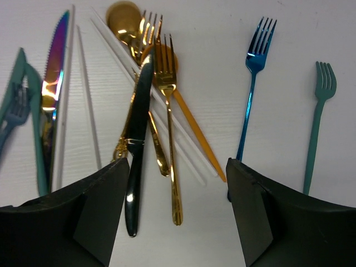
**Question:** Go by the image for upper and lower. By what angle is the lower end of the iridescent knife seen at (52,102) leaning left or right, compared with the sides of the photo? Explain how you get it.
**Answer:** Ends: lower (44,191); upper (61,7)
Result: 5° left.

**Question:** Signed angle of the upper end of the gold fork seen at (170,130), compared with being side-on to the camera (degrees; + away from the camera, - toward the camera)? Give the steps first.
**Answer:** Ends: upper (162,35); lower (178,225)
Axis, lower to upper (right, down, forward): [-0.08, -0.99, -0.10]
Result: -6

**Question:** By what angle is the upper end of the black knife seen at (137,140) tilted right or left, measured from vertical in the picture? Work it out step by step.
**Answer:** Ends: upper (145,48); lower (129,236)
Result: 5° right.

